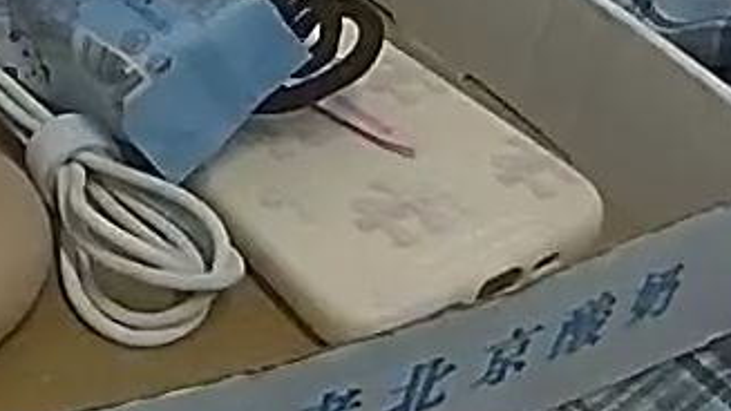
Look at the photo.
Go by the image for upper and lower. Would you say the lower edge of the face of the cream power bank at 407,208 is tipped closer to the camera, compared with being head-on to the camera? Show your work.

Normal (right, down, forward): [0.04, -0.80, -0.60]
Result: yes

